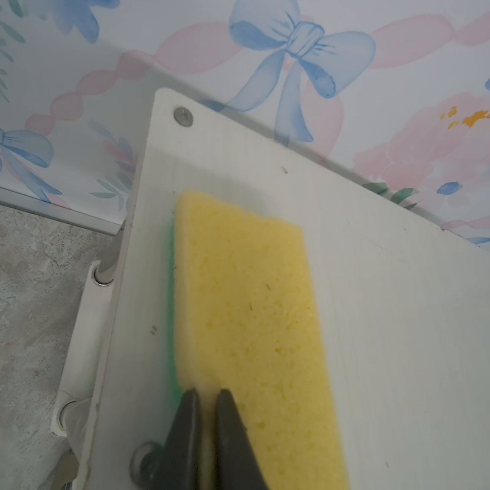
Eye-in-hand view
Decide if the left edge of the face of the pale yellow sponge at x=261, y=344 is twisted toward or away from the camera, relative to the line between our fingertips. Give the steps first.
Normal (right, down, forward): [0.57, -0.38, -0.73]
Line between the fingertips: [0.99, 0.00, 0.15]
Result: toward
